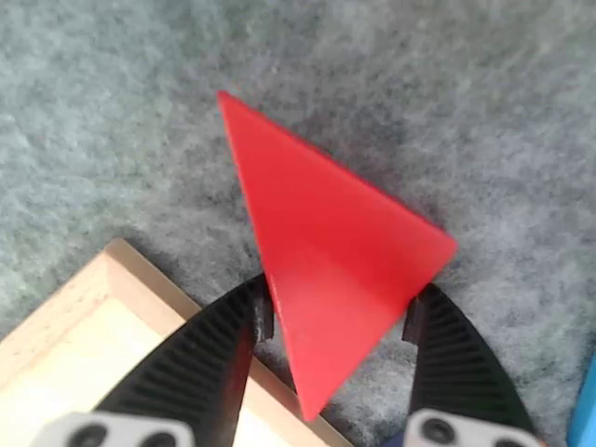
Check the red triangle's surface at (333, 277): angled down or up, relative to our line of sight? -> Down.
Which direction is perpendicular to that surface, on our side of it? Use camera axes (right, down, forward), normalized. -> x=0.03, y=0.40, z=-0.92
